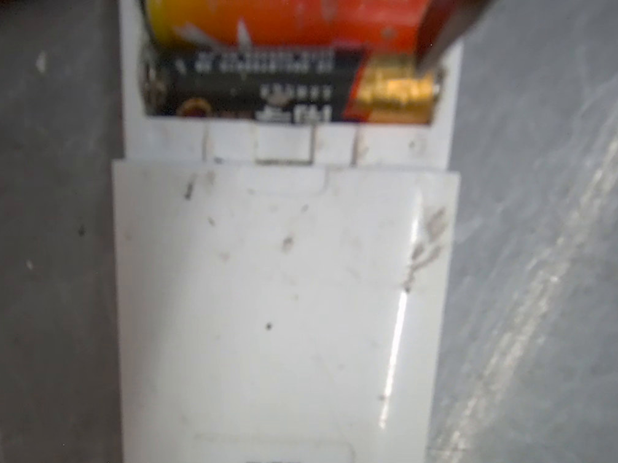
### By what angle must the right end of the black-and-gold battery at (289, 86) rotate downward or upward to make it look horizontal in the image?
turn it upward by 2°

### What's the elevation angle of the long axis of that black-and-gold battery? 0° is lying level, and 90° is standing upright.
2°

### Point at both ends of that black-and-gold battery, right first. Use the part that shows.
(439, 90) and (141, 82)

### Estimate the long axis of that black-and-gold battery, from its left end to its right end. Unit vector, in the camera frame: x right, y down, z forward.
(1.00, 0.05, 0.05)

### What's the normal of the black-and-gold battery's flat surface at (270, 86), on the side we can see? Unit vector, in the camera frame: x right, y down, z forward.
(0.05, -0.16, -0.99)

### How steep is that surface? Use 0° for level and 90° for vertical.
6°

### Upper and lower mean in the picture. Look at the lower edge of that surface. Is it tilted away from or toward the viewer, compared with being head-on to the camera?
toward the viewer

